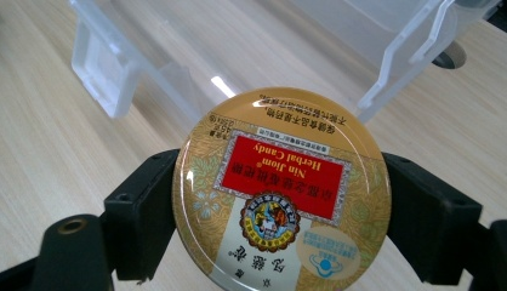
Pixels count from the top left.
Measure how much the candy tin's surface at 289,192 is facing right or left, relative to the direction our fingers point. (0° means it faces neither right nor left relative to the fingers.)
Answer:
0 degrees
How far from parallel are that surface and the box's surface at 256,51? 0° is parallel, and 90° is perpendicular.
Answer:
12 degrees
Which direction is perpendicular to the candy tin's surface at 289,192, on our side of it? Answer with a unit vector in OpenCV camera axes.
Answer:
[0.01, -0.20, -0.98]
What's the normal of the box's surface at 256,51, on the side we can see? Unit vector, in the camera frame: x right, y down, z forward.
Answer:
[0.04, -0.40, -0.92]
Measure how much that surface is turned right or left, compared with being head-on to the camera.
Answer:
4 degrees right
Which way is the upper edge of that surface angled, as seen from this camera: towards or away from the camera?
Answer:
away
